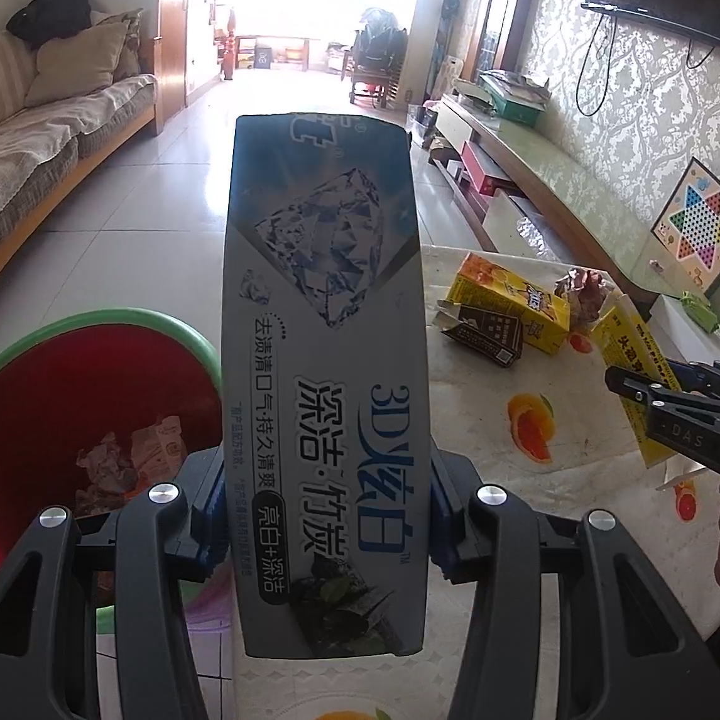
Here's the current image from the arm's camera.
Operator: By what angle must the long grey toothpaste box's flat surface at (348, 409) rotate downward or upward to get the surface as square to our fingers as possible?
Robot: Turn it 25 deg down
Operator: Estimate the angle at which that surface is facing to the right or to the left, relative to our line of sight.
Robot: 8 deg right
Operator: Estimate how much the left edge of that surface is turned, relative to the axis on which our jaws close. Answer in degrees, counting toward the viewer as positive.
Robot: 4
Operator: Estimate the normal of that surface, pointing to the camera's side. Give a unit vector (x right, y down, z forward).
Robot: x=0.17, y=-0.08, z=-0.98
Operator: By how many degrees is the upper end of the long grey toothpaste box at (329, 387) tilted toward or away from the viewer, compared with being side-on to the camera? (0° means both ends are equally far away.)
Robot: 0 deg
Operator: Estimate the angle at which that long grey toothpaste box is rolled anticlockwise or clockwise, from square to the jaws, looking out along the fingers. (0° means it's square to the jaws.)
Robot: 2 deg anticlockwise
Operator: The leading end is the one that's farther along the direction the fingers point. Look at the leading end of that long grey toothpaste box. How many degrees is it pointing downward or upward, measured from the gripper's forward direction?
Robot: 65 deg up
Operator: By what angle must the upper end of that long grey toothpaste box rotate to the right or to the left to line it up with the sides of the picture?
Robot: Turn it 1 deg right
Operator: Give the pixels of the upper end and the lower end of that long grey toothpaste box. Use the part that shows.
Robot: (324, 110) and (334, 661)
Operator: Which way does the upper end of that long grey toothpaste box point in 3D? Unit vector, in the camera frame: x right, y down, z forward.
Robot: x=-0.03, y=-1.00, z=0.07
